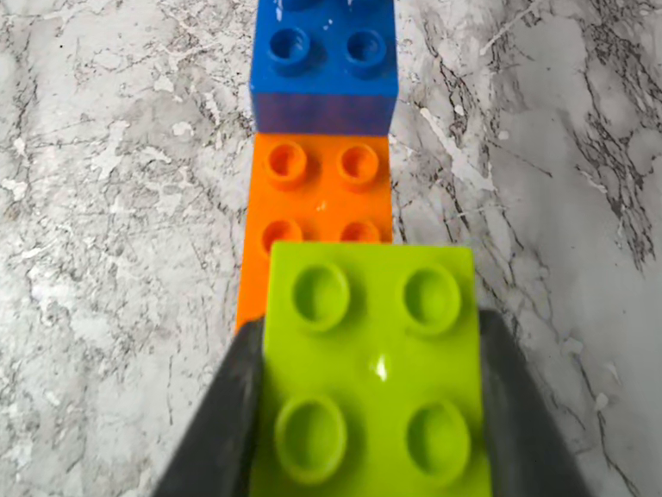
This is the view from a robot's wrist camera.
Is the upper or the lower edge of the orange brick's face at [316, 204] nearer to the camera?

The lower edge.

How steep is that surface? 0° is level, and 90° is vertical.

11°.

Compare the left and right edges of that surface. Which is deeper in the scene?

The left edge.

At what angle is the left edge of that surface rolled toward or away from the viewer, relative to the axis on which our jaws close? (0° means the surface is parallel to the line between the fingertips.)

Away from the viewer by 6°.

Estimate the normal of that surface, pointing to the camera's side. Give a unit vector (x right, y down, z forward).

x=-0.14, y=-0.22, z=-0.97

